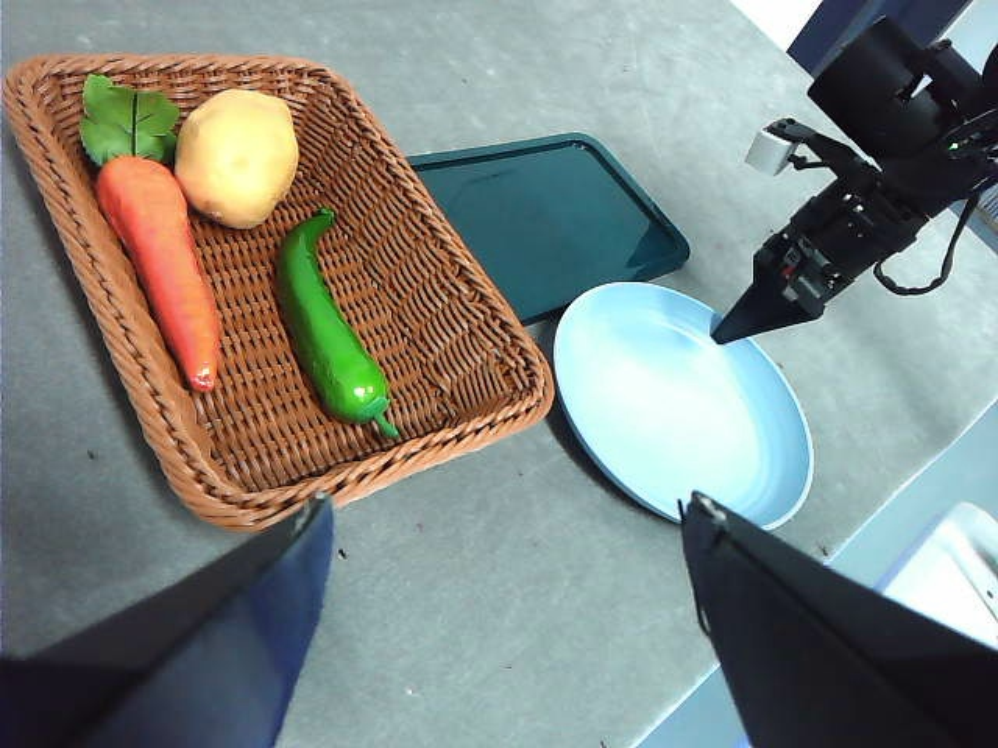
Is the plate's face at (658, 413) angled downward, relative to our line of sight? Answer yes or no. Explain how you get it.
Normal (right, down, forward): (0.37, -0.56, -0.74)
Result: no
